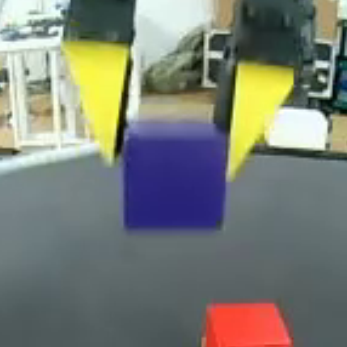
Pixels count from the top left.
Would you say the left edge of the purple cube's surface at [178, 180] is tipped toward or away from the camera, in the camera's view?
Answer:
Toward
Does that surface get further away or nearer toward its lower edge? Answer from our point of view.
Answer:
Further away
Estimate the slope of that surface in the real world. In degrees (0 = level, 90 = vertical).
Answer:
77°
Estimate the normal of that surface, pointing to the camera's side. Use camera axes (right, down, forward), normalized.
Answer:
[0.13, 0.17, -0.98]
